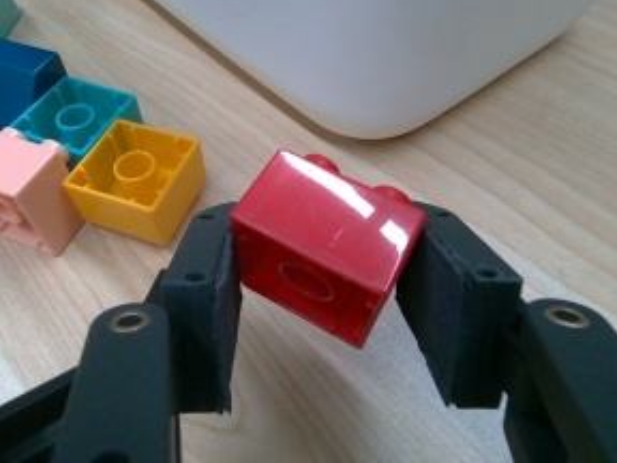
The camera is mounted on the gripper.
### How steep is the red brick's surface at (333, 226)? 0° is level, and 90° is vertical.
7 degrees

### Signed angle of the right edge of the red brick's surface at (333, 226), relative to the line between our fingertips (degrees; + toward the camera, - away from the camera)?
1

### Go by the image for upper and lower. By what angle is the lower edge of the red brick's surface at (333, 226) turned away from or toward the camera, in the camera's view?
toward the camera by 28 degrees

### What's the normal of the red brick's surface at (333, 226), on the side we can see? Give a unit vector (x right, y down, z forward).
[0.04, -0.46, -0.89]

